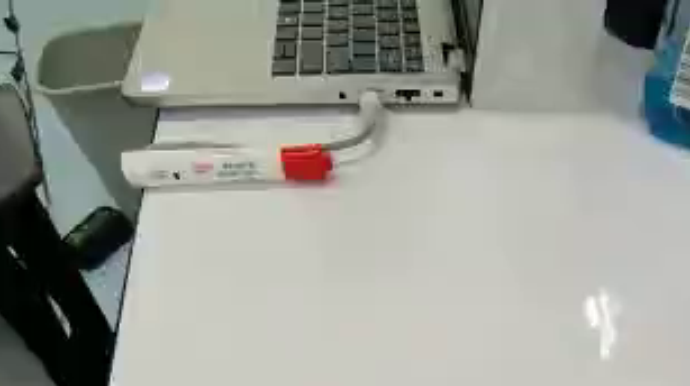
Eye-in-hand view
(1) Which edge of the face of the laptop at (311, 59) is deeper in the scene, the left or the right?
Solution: left
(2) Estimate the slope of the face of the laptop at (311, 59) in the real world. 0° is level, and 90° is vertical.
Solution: 2°
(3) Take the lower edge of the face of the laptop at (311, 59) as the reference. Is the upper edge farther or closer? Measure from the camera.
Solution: farther
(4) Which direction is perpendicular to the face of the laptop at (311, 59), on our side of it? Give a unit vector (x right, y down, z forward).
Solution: [-0.10, -0.82, -0.56]
